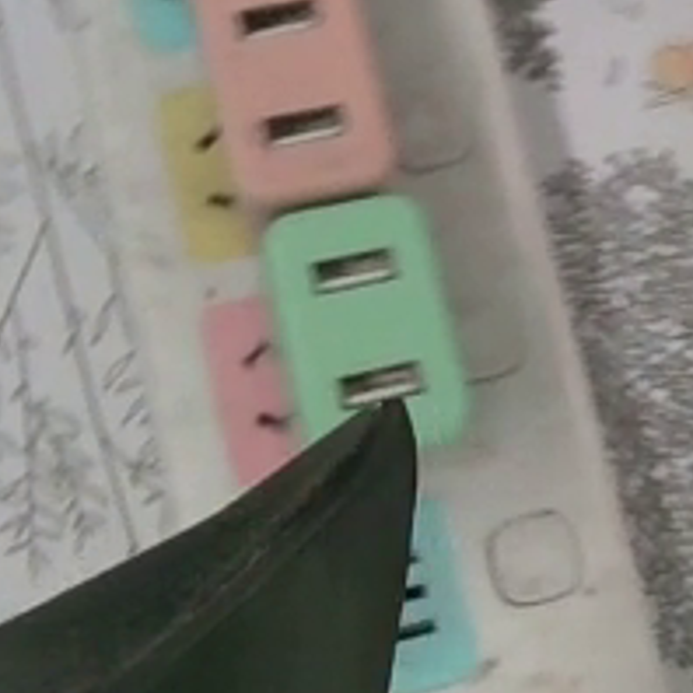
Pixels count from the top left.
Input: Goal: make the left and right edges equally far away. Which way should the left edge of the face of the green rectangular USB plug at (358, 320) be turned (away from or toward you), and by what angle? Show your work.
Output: Normal (right, down, forward): (0.03, -0.17, -0.98)
Result: turn it away from me by 2 deg
